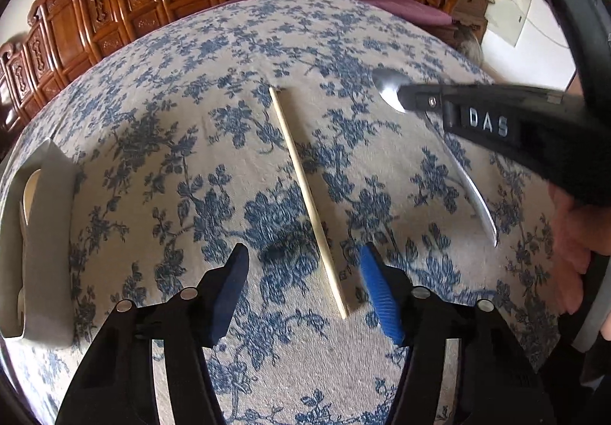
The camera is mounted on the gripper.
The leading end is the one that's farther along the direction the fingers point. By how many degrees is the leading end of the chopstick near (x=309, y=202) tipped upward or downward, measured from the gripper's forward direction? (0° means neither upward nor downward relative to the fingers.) 44 deg upward
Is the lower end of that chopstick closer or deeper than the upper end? Closer
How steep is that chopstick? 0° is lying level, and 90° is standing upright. 1 deg
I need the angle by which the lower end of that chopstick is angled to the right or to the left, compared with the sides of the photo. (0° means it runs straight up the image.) 18 deg to the right
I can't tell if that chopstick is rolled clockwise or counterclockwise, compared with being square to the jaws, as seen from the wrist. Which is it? Counterclockwise
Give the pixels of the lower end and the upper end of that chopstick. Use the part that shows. (x=346, y=318) and (x=271, y=86)
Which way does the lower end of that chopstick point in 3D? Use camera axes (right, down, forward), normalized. [0.27, 0.88, -0.40]
